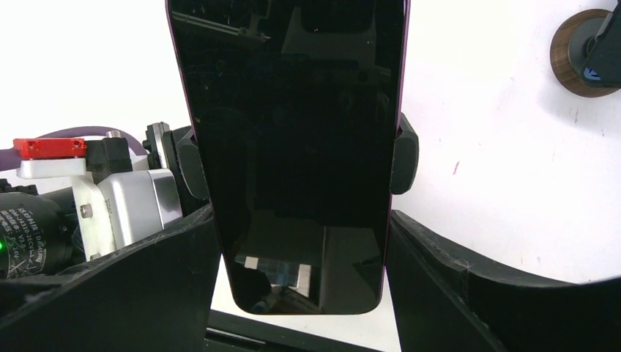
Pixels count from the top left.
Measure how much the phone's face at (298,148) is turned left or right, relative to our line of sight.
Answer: Left by 4°
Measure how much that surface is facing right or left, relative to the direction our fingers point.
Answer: Left by 2°
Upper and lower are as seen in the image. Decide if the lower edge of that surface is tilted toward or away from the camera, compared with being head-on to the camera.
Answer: Away
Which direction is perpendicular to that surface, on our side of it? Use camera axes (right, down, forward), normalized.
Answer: x=-0.03, y=0.51, z=-0.86
